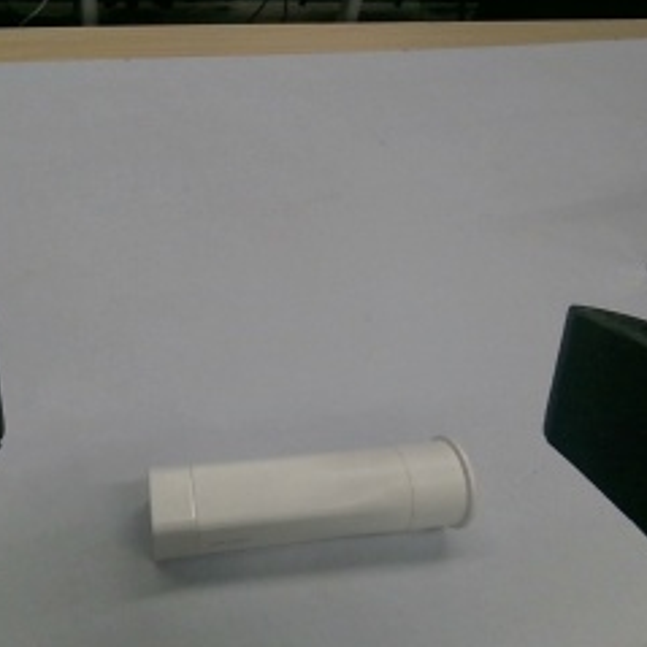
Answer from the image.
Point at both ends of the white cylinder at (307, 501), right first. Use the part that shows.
(473, 480) and (148, 522)

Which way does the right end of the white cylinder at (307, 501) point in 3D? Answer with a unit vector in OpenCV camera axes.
x=0.95, y=-0.07, z=0.32

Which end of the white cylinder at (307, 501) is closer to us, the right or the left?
left

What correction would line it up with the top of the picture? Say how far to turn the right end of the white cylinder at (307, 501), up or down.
turn it 7° down

